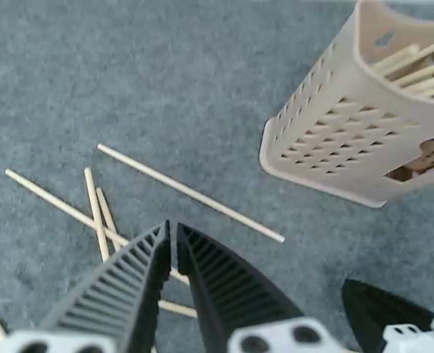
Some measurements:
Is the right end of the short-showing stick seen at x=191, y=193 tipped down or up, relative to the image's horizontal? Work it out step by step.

Ends: right x=284, y=240; left x=97, y=145
Result: down

